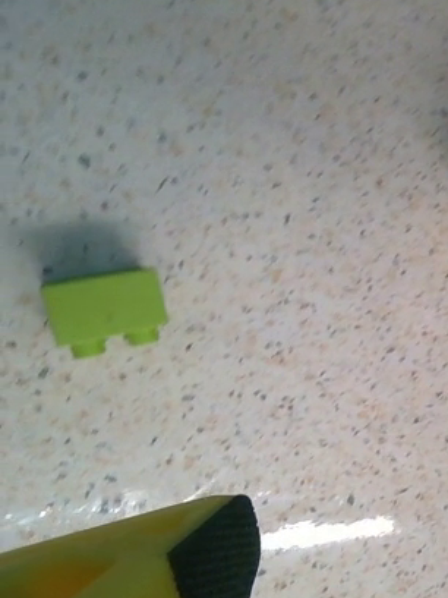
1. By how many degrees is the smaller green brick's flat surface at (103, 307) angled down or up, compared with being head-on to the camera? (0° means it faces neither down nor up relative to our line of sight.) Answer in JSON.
{"direction": "down", "degrees": 6}
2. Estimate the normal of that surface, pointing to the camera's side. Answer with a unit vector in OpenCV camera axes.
x=0.25, y=0.09, z=-0.96
